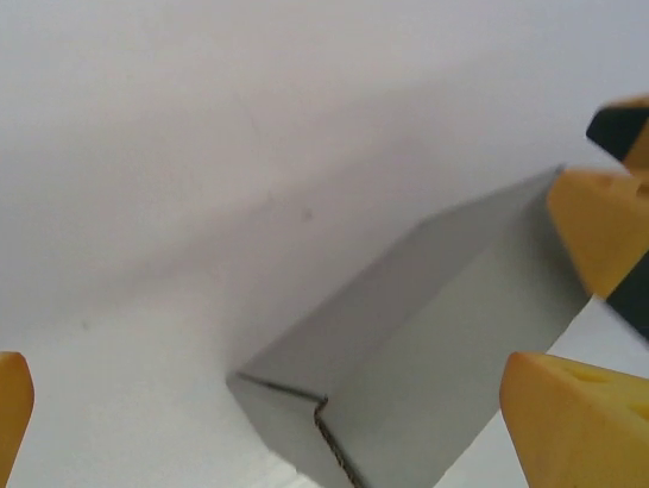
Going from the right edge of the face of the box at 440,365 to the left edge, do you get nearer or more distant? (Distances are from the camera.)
nearer

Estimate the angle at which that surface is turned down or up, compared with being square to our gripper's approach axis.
up by 43 deg

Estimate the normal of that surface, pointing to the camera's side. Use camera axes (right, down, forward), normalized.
x=0.40, y=-0.19, z=-0.90

